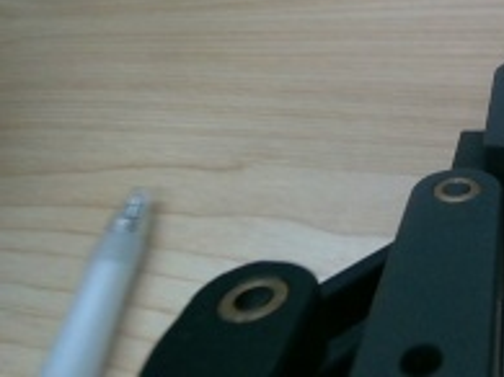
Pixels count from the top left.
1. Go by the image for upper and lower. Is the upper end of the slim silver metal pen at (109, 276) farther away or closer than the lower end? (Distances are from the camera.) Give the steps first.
Ends: upper (144, 189); lower (67, 375)
Axis, lower to upper (right, down, forward): (0.16, -0.84, 0.52)
Result: Farther away
